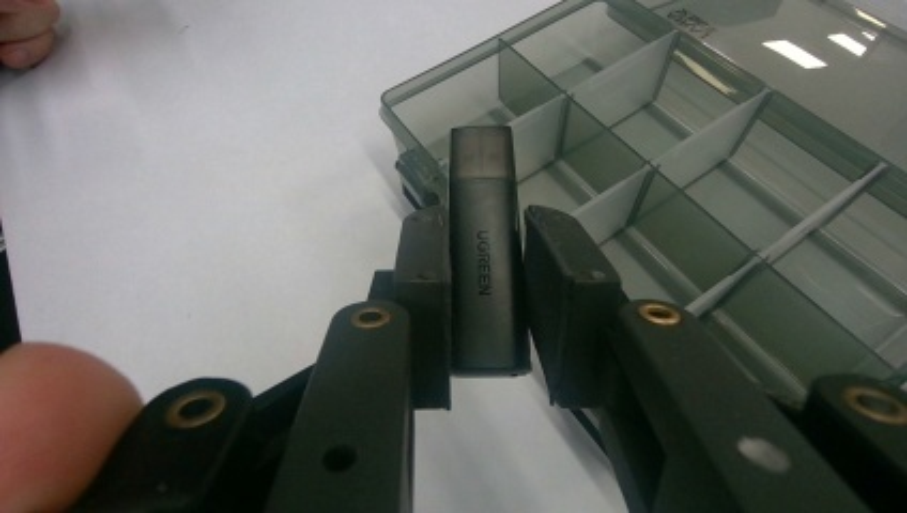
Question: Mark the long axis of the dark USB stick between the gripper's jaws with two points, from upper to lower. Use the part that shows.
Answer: x=482, y=127 and x=488, y=375

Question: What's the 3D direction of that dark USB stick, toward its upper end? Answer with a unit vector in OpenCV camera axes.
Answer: (0.01, -0.90, 0.45)

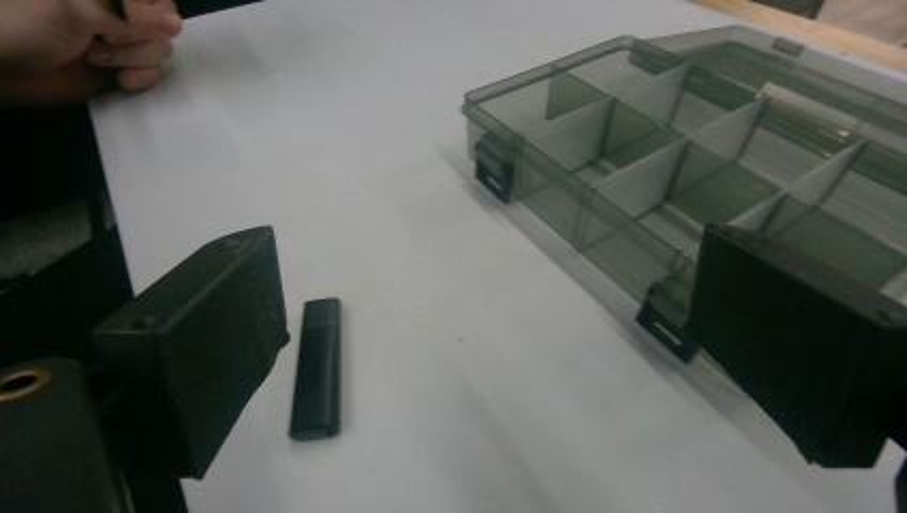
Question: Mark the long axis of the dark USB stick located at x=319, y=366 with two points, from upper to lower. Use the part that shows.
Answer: x=321, y=297 and x=317, y=439

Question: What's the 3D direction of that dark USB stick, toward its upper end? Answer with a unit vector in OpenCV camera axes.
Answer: (-0.16, -0.72, 0.67)

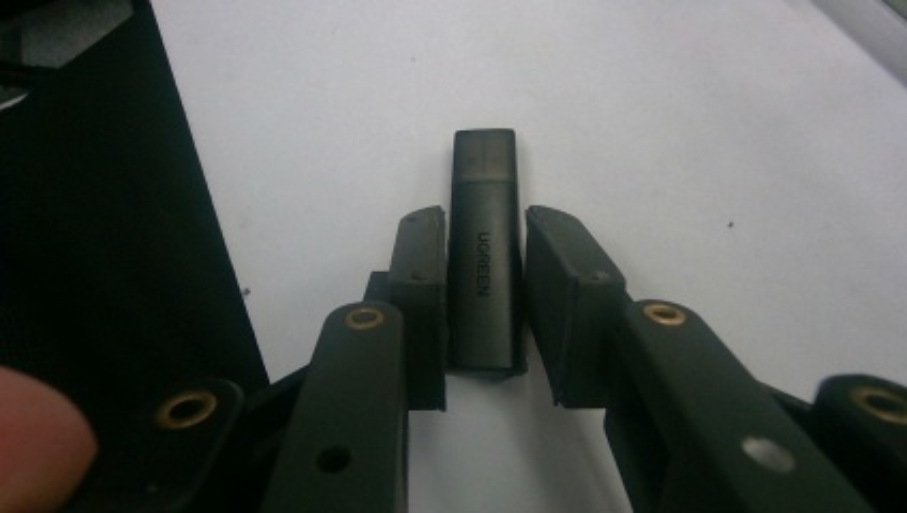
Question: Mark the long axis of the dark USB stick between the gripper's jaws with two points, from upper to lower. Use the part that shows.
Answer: x=482, y=130 and x=486, y=374

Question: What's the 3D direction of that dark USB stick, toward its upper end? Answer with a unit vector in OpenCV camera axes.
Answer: (0.01, -0.94, 0.34)

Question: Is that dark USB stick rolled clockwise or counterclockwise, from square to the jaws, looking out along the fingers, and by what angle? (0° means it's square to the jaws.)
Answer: 0 degrees

